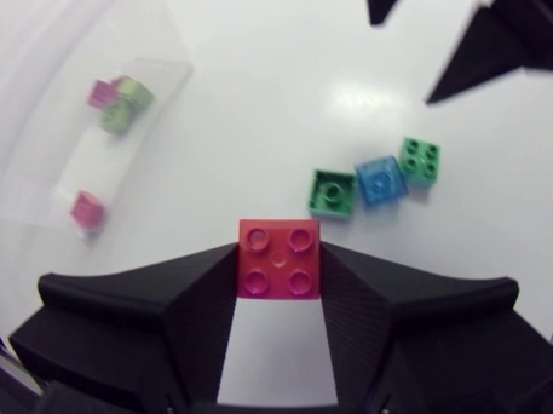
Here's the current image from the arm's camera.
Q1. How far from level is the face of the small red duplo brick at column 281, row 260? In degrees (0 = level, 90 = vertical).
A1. 12 degrees.

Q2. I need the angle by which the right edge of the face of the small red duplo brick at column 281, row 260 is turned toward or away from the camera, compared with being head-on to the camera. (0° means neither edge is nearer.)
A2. Toward by 1 degree.

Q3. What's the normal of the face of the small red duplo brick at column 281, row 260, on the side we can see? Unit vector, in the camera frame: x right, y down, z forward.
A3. [-0.03, -0.12, -0.99]

